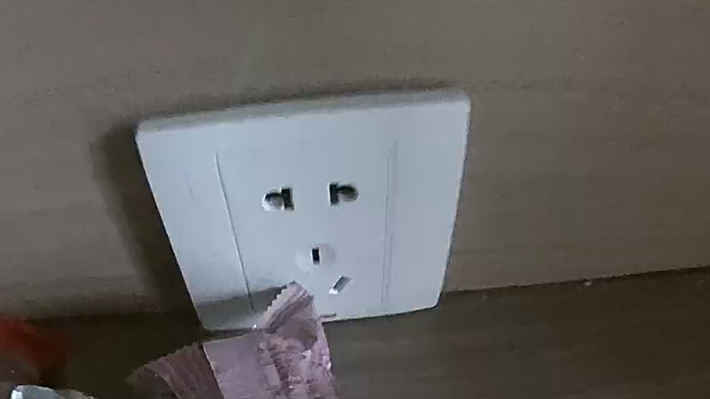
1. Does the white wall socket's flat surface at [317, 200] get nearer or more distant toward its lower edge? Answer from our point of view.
more distant
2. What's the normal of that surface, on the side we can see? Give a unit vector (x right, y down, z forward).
x=0.13, y=0.61, z=-0.78
